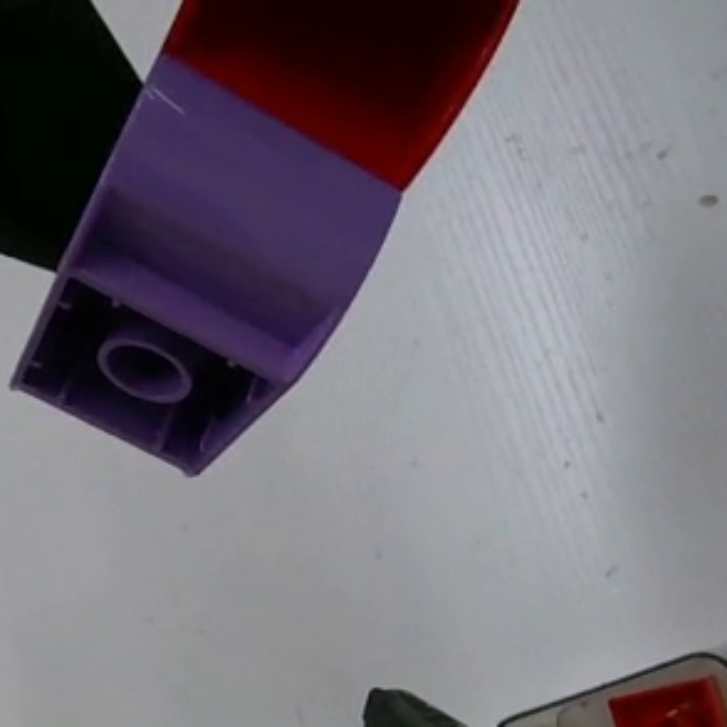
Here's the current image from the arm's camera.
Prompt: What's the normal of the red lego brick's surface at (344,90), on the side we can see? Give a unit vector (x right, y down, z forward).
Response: [0.24, 0.09, -0.97]

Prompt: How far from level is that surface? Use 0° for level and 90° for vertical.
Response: 44 degrees

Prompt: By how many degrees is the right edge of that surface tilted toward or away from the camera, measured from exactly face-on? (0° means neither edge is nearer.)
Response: 13 degrees away from the camera

